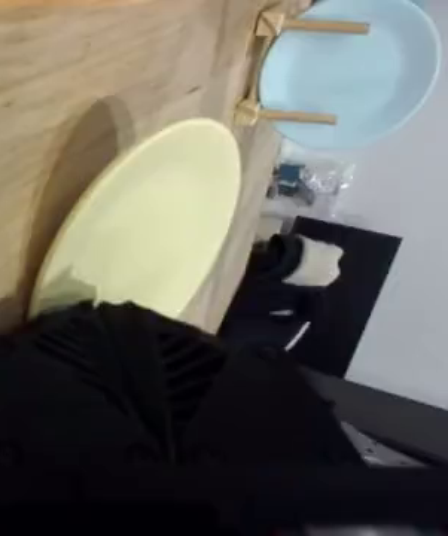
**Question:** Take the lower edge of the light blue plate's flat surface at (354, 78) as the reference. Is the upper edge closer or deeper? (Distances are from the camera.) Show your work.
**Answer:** Normal (right, down, forward): (-0.09, 0.41, -0.91)
Result: closer

